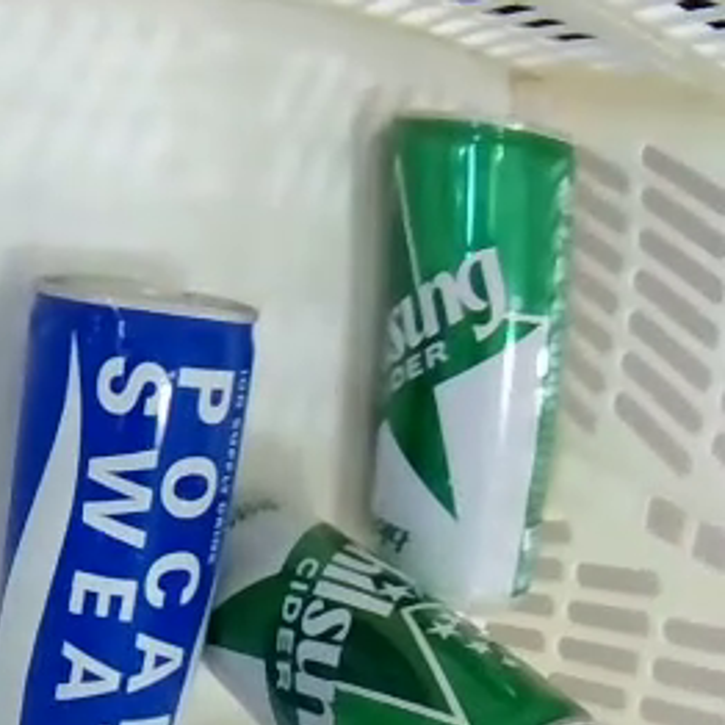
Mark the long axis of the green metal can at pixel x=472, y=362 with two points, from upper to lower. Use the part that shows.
x=469, y=120 and x=451, y=603
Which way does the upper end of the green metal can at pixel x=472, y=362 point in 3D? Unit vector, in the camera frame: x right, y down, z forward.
[0.05, -0.99, -0.14]
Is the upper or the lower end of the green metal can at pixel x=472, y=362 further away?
Lower.
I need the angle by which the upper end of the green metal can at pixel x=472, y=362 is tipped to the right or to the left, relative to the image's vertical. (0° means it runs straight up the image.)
Right by 2 deg.
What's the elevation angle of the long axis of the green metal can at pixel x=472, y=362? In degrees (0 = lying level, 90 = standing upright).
2 deg.
